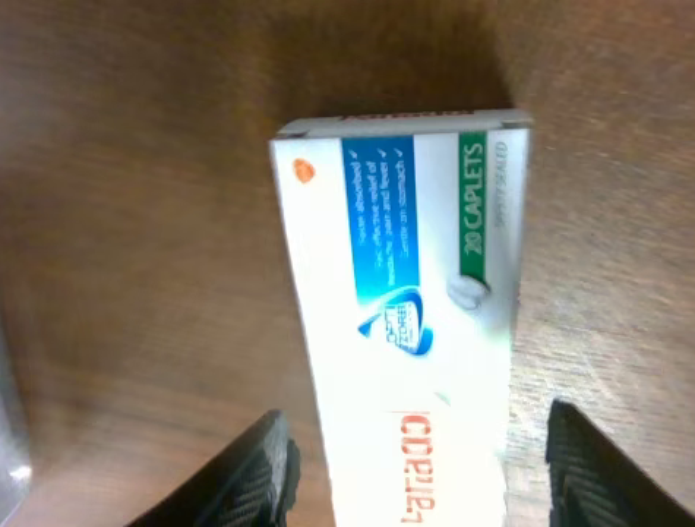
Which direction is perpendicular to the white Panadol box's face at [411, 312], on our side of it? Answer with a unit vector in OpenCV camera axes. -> x=-0.10, y=0.44, z=-0.89
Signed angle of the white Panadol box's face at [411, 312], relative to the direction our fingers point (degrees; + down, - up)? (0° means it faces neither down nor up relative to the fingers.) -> 1
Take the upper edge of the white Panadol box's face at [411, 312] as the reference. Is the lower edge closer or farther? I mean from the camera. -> Farther
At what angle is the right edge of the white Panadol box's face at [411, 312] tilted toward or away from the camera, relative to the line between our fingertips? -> 0°
